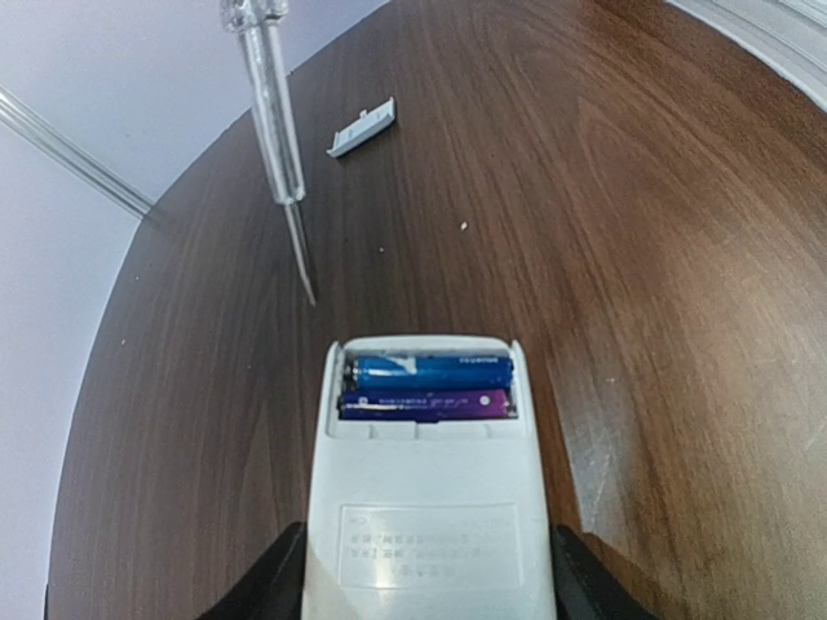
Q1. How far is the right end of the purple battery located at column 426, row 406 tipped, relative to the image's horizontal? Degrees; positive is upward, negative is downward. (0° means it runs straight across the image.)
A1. 0

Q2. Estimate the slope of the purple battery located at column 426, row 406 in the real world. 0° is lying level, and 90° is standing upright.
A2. 33 deg.

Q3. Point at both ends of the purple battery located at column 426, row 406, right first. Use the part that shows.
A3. column 513, row 404 and column 340, row 405

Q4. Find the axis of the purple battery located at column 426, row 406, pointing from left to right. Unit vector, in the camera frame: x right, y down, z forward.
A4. (1.00, -0.01, -0.01)

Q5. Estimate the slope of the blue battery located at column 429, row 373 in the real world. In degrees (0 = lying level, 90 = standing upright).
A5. 32 deg.

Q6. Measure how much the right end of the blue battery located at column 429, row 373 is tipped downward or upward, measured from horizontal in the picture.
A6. 0 deg.

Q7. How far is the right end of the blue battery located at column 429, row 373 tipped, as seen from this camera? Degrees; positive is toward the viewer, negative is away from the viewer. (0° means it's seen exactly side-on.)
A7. 0

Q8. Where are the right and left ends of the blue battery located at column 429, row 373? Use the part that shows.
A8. column 512, row 372 and column 345, row 373

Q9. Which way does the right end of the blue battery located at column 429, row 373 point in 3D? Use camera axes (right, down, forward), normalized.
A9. (1.00, -0.01, -0.03)

